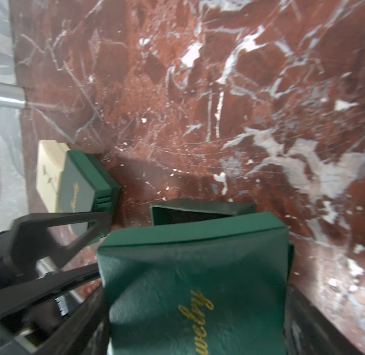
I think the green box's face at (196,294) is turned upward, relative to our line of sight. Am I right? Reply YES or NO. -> NO
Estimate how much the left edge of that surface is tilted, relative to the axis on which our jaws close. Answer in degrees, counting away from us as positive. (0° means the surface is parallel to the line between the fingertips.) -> -3
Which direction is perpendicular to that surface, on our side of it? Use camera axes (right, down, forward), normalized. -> (-0.03, 0.09, -1.00)
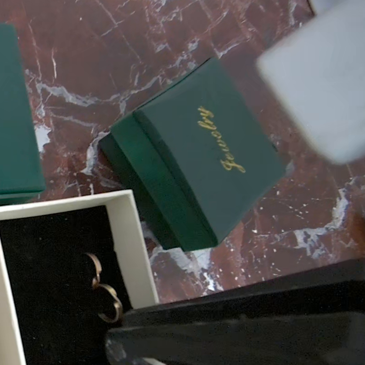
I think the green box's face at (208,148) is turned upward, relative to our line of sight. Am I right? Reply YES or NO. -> YES
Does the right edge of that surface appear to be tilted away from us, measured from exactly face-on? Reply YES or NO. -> YES
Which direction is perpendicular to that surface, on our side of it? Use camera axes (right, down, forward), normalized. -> (0.77, -0.30, -0.56)
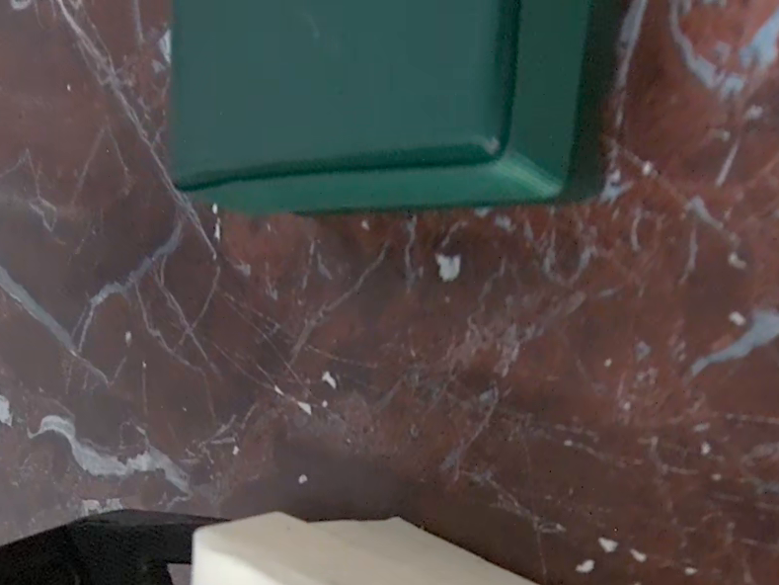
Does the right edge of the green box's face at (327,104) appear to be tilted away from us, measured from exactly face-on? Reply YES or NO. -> NO
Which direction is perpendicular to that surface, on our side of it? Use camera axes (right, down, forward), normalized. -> (-0.69, -0.15, -0.71)
